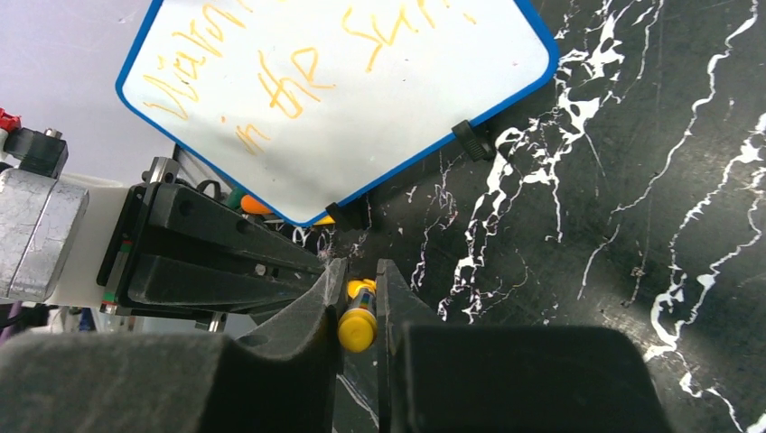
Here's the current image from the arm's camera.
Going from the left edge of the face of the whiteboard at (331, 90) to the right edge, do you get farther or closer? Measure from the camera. Closer.
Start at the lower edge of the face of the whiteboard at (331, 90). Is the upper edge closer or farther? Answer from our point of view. Closer.
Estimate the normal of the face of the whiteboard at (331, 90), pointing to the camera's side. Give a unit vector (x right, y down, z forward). [-0.20, 0.74, -0.64]
